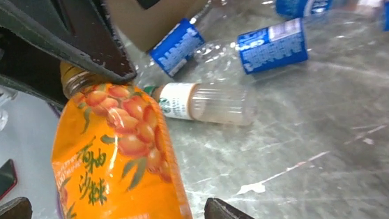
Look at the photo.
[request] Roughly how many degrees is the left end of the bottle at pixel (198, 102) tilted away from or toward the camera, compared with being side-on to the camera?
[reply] 26° away
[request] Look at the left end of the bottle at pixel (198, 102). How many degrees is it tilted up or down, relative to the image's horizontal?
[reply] 8° up
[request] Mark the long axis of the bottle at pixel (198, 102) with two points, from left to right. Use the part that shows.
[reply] (143, 95) and (257, 110)
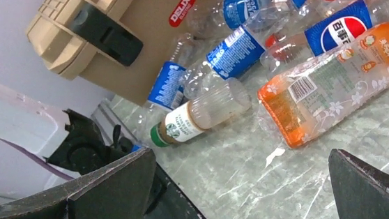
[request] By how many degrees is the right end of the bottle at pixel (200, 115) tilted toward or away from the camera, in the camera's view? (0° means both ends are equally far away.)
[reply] 31° toward
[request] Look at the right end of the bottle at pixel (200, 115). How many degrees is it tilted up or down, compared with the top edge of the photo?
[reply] 28° up
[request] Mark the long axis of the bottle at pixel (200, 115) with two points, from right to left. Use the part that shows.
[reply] (246, 90) and (152, 140)
